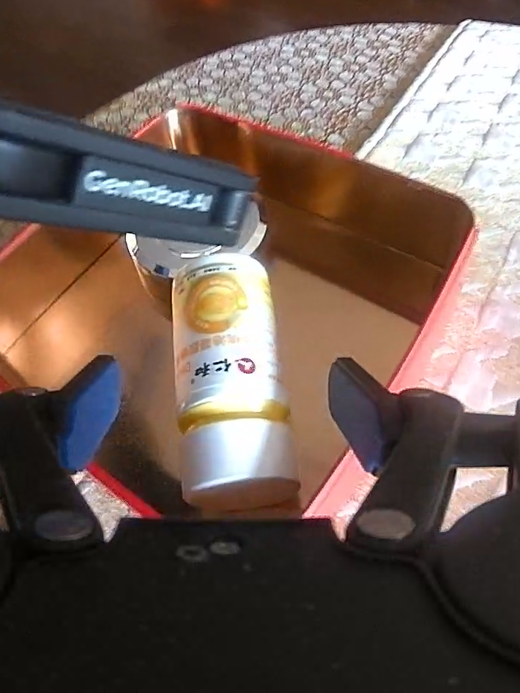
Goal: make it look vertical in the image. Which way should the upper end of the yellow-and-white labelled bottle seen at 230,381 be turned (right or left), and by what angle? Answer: turn it 4 degrees right
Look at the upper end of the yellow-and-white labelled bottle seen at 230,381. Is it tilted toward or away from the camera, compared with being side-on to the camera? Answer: away from the camera
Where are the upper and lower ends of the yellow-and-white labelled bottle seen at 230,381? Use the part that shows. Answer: 221,250 and 240,512
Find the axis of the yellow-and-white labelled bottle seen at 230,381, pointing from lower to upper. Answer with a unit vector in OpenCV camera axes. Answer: [-0.09, -0.85, 0.51]
